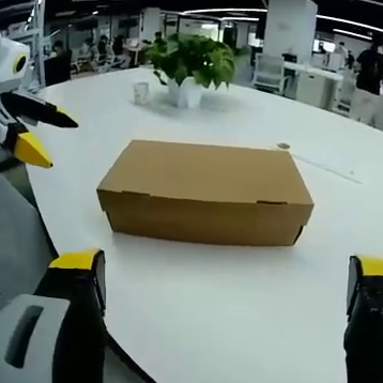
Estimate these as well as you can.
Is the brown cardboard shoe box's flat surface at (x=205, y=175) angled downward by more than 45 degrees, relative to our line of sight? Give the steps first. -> Normal (right, down, forward): (0.00, -0.78, -0.63)
Result: no
